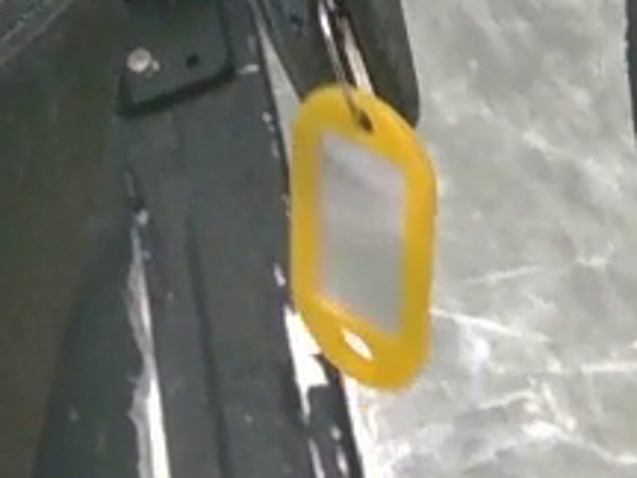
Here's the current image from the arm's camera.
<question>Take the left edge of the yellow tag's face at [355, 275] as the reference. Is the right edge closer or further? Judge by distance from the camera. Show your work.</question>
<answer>Normal (right, down, forward): [-0.32, 0.56, -0.76]
Result: Closer</answer>
